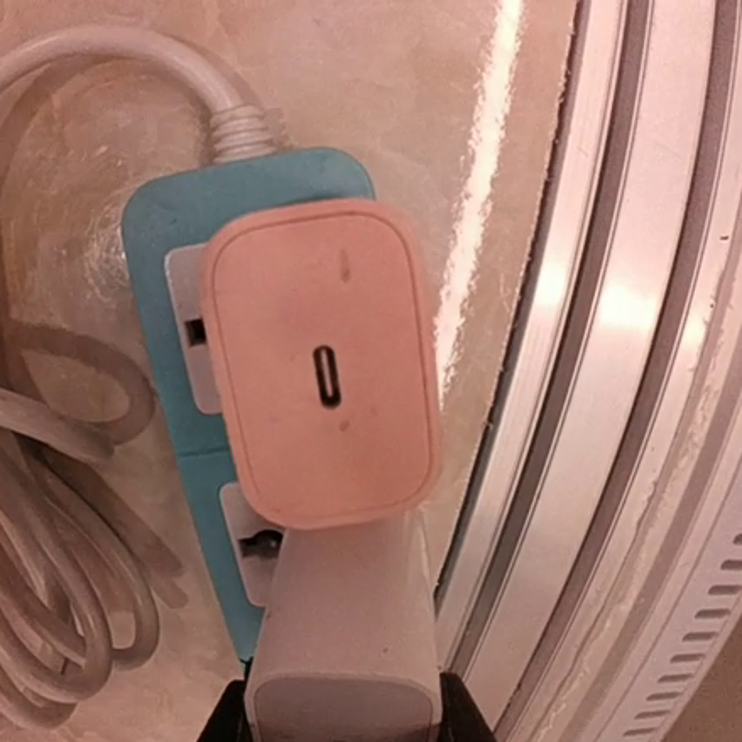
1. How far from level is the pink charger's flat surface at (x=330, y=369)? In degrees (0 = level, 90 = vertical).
5°.
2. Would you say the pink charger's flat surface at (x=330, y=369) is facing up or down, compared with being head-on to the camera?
Down.
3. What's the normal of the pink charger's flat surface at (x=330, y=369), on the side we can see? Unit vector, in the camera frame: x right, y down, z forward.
x=0.08, y=0.19, z=-0.98
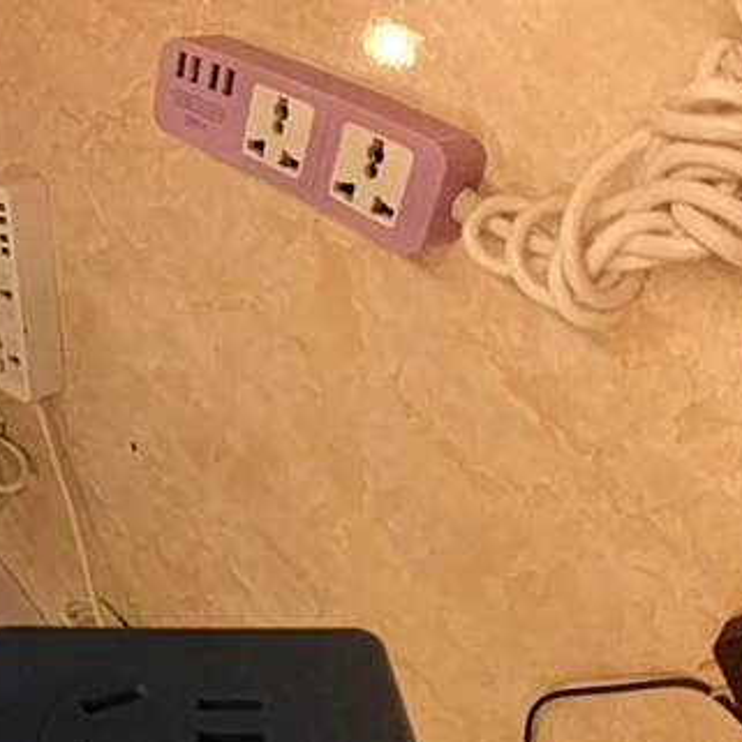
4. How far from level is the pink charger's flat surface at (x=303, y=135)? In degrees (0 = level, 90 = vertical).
0°.
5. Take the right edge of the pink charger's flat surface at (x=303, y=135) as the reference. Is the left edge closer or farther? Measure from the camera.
Farther.
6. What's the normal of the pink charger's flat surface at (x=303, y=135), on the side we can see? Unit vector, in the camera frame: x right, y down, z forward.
x=-0.58, y=0.26, z=-0.77
